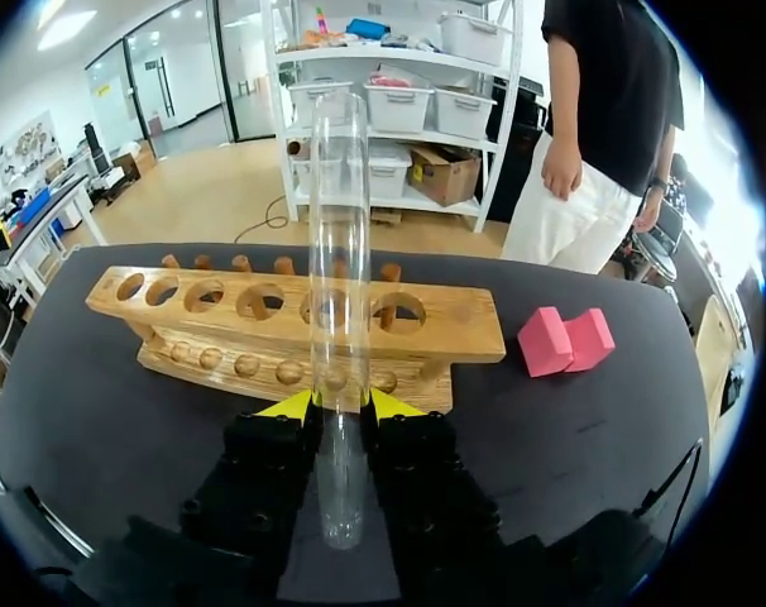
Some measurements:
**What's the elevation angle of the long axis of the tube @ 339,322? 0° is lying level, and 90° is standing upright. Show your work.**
Ends: upper 338,92; lower 345,549
Axis, lower to upper (right, down, forward): (-0.02, -1.00, 0.03)
Up: (0.09, -0.60, -0.80)
Result: 35°.

